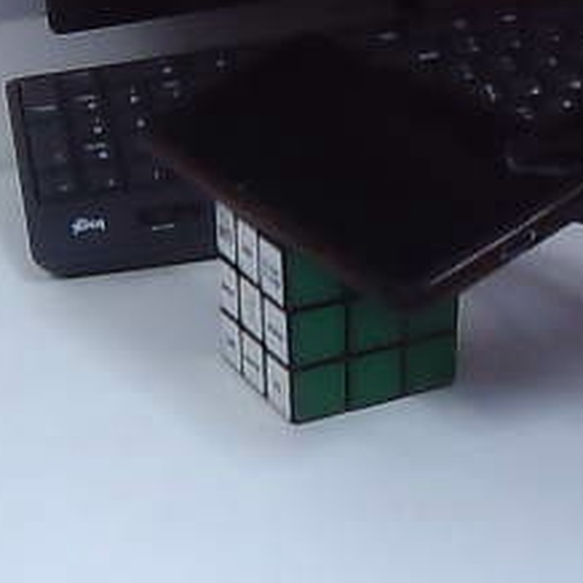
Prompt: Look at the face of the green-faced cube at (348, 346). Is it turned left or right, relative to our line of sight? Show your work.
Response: Normal (right, down, forward): (0.42, 0.32, -0.85)
Result: right

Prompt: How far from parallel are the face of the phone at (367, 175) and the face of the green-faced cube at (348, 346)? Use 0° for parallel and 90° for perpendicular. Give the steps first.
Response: Normal (right, down, forward): (-0.14, -0.81, -0.57)
Other normal: (0.42, 0.32, -0.85)
Result: 81°

